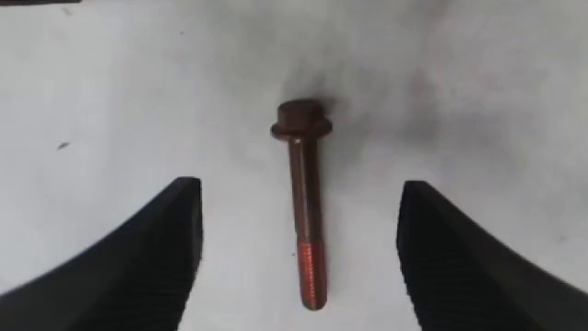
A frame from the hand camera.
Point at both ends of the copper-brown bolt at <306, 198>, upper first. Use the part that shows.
<298, 100> and <315, 310>
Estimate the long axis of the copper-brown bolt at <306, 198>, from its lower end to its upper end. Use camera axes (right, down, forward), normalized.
[-0.08, -0.90, -0.42]
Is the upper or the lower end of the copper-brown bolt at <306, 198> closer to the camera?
upper
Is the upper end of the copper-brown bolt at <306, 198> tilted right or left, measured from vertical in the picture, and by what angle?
5° left
